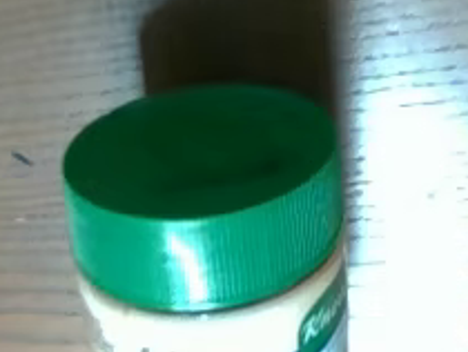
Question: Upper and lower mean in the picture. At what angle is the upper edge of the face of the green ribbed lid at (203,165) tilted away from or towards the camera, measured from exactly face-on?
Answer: 55° away

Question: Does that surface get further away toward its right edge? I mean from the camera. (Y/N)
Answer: N

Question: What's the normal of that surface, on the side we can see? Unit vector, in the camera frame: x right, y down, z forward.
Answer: x=-0.09, y=-0.81, z=-0.58

